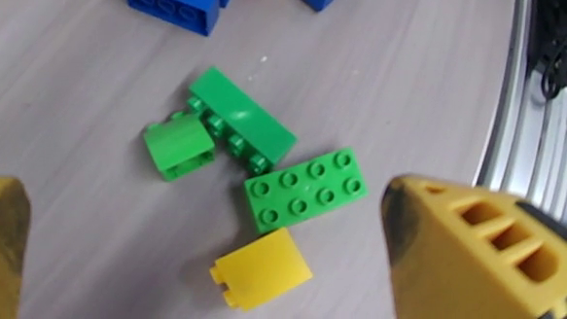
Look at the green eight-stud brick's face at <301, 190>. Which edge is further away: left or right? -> Right
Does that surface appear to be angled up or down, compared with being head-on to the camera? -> Up
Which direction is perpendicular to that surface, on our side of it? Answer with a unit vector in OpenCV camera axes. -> [0.14, -0.25, -0.96]
